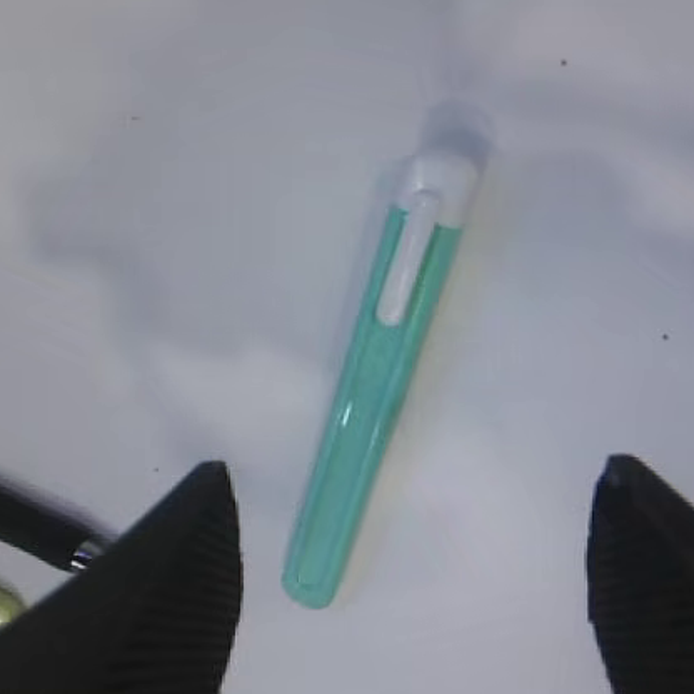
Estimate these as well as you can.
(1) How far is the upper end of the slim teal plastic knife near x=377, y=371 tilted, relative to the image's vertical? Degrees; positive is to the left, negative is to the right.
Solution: -18
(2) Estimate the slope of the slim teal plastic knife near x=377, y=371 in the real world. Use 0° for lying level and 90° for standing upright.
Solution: 3 deg
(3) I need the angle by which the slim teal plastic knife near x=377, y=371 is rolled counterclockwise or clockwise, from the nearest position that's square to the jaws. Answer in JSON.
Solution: {"direction": "CW", "degrees": 16}
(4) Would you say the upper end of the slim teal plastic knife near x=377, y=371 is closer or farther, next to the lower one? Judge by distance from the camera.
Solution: closer
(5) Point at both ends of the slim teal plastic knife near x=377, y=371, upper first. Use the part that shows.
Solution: x=449, y=151 and x=301, y=603
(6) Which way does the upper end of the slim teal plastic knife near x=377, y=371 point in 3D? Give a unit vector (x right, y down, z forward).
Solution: [0.24, -0.81, -0.54]
